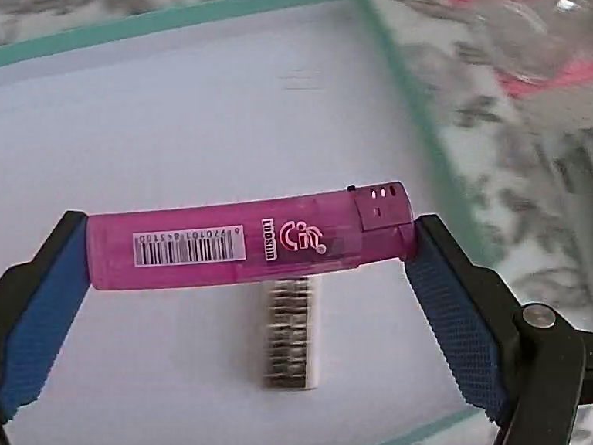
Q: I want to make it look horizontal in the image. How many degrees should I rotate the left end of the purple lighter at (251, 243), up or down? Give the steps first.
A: Ends: left (87, 257); right (413, 217)
Result: turn it 7 degrees up
